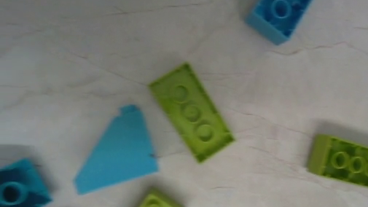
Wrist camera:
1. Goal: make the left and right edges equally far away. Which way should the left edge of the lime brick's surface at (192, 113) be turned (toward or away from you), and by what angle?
turn it away from me by 7 degrees
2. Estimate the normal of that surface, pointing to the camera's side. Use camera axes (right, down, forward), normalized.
[0.09, -0.01, -1.00]
